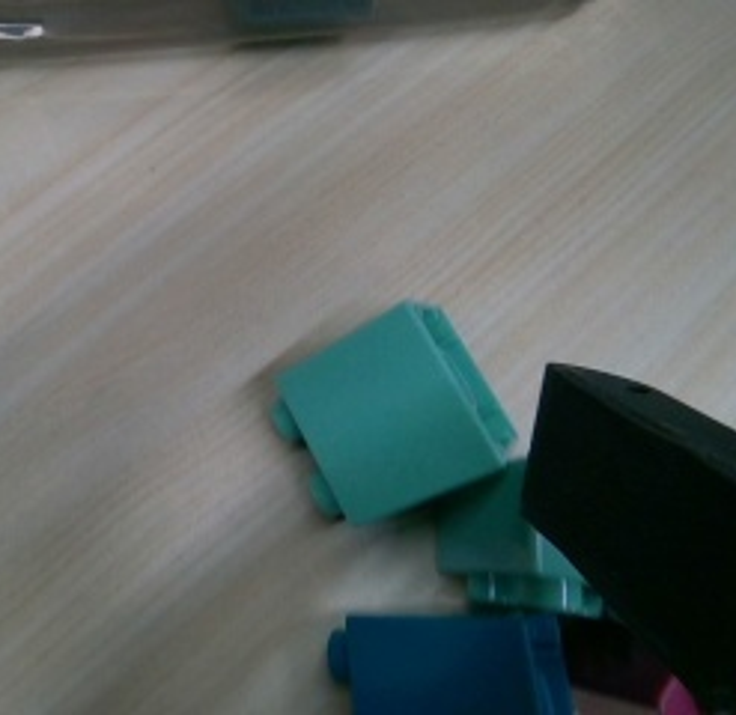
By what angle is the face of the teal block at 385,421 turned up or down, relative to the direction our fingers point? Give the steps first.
Normal (right, down, forward): x=-0.29, y=0.06, z=-0.96
Fingers: x=-0.27, y=-0.30, z=0.92
Result: 13° up
